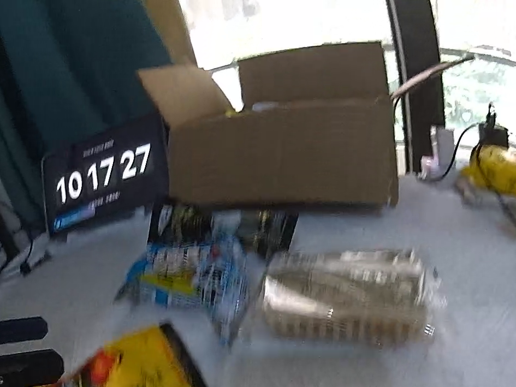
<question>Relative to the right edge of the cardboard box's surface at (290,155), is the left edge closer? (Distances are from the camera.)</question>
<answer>No</answer>
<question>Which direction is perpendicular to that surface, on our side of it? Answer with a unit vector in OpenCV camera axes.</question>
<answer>(-0.39, -0.01, -0.92)</answer>
